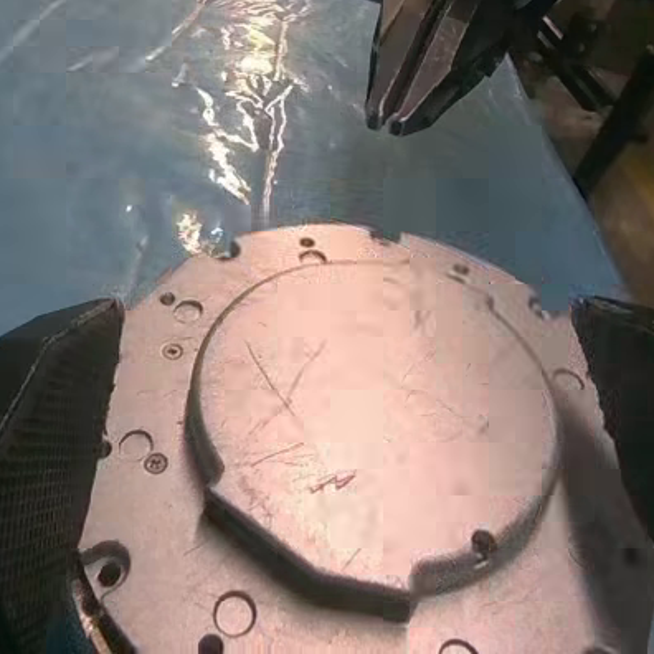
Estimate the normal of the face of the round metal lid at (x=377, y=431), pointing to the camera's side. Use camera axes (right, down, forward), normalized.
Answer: [0.16, -0.65, -0.75]
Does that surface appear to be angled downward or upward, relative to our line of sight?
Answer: upward
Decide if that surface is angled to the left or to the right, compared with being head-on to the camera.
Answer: to the right
